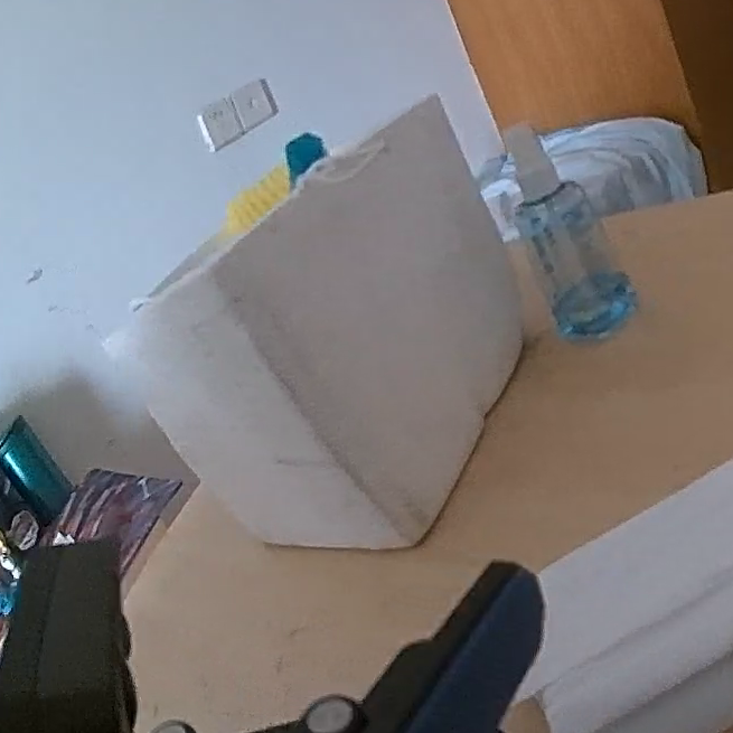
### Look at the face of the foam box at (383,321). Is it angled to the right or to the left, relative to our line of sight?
right

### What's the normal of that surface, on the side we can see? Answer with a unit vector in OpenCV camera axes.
[0.64, -0.12, -0.76]

